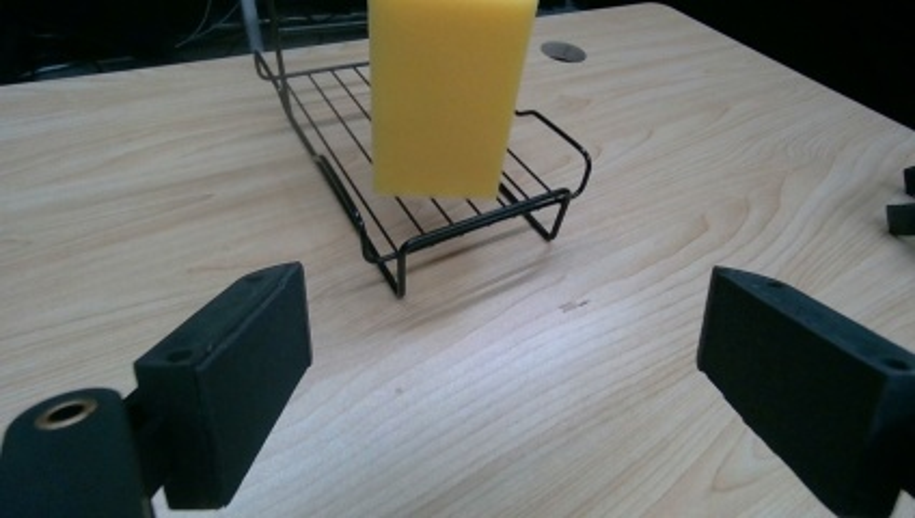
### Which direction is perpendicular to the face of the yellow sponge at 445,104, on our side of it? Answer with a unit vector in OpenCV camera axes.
x=0.10, y=0.73, z=-0.67

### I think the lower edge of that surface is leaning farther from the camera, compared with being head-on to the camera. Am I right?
yes

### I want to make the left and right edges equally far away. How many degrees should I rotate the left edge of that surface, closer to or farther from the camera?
turn it farther from the camera by 5 degrees

